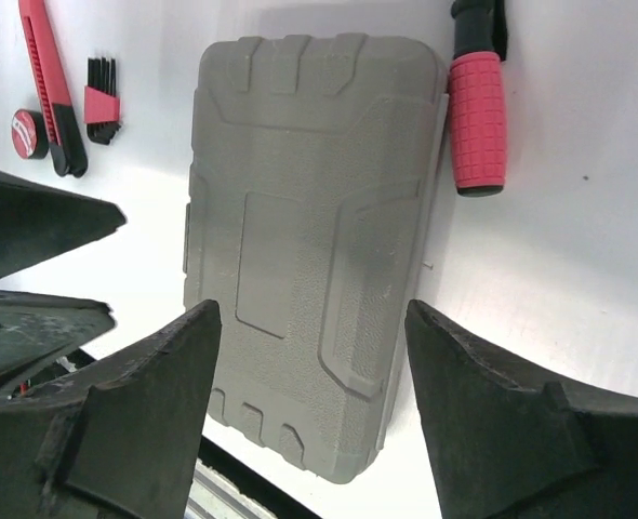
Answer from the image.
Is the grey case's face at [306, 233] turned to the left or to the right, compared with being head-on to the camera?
to the left
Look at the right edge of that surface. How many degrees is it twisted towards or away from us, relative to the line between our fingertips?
30 degrees towards us
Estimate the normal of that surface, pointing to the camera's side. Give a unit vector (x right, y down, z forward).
(-0.49, 0.13, -0.86)
